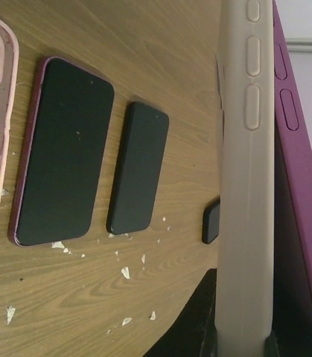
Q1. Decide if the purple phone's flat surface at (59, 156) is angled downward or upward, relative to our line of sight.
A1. Down.

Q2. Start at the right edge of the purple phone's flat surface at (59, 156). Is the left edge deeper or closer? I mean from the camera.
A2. Closer.

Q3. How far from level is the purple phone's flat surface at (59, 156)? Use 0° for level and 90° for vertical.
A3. 2 deg.

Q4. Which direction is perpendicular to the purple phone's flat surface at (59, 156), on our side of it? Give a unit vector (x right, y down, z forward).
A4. [0.80, 0.18, -0.57]

